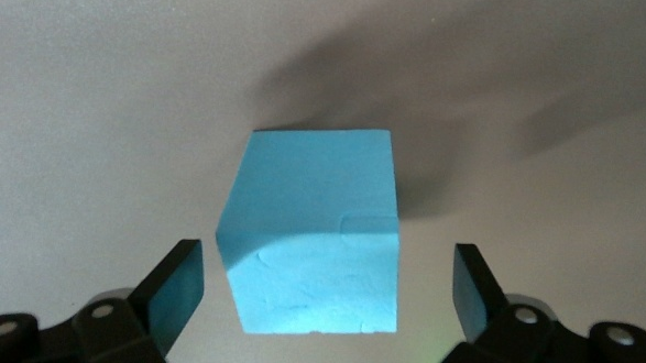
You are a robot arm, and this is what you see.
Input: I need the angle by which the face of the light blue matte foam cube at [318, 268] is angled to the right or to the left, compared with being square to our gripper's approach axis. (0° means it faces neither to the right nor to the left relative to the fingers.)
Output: left by 1°
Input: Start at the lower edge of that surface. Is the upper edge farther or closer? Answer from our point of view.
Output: closer
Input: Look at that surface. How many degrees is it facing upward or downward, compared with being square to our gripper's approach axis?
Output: down by 26°
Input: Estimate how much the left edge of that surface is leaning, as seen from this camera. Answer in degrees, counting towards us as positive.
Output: -6
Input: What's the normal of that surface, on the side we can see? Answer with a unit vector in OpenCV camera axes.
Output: (-0.06, 0.66, -0.75)
